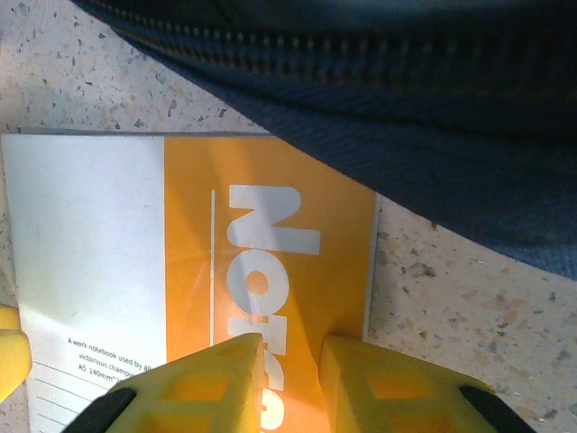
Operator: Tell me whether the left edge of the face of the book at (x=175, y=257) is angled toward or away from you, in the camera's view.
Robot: away from me
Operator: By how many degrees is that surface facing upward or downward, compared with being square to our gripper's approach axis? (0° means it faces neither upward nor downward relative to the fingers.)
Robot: 18 degrees upward
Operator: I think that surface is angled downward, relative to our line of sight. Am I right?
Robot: yes
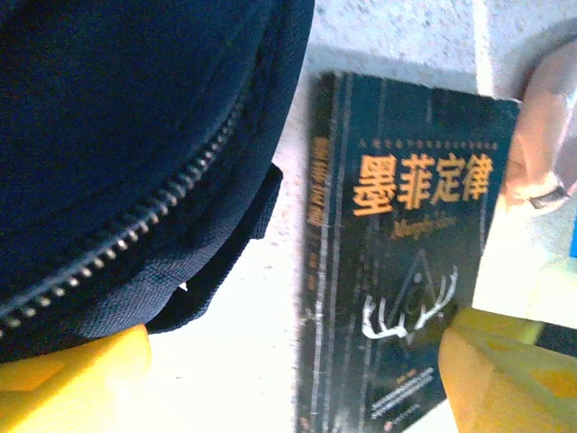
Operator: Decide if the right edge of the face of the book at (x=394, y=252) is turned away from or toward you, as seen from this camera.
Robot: away from me
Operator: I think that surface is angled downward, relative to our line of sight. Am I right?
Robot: yes
